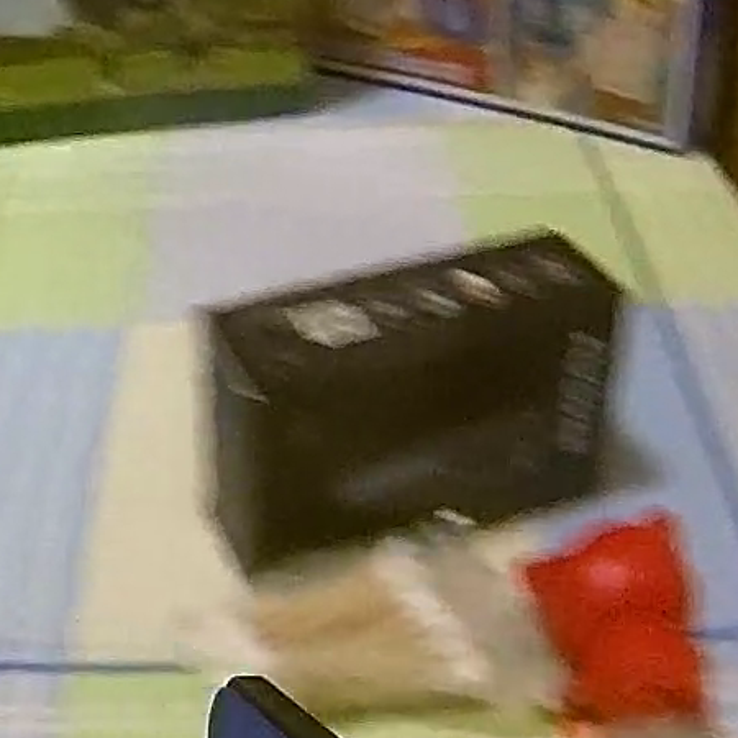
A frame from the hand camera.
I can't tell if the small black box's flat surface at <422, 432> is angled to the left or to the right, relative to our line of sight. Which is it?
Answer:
Right.
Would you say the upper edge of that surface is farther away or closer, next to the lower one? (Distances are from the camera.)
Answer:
Closer.
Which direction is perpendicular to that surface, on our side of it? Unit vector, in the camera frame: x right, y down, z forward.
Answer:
(0.43, 0.51, -0.75)
